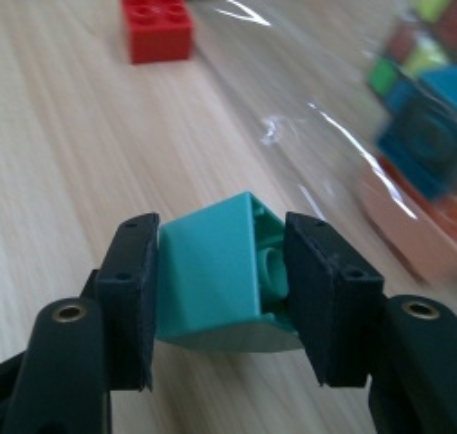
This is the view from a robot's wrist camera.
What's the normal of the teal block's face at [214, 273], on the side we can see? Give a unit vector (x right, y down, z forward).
x=-0.49, y=-0.42, z=-0.76
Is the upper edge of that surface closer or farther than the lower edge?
Farther
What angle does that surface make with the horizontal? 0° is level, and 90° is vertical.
40 degrees
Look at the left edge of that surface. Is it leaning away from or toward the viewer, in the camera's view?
Away from the viewer
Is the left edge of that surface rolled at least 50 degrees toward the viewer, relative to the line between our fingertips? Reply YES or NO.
NO
